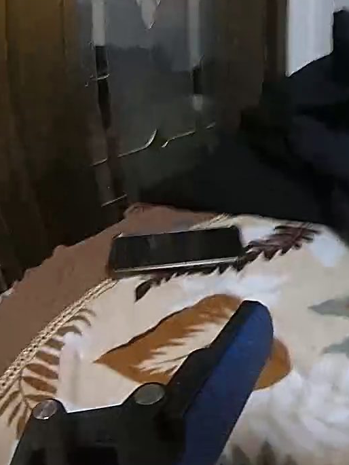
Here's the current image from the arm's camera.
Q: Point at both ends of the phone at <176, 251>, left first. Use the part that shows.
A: <107, 259> and <245, 243>
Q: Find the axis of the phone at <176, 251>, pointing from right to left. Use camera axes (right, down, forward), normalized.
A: x=-0.99, y=0.11, z=0.07
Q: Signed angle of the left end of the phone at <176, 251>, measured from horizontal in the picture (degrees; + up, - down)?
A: -6
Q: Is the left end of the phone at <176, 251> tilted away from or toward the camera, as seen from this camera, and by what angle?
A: away from the camera by 4 deg
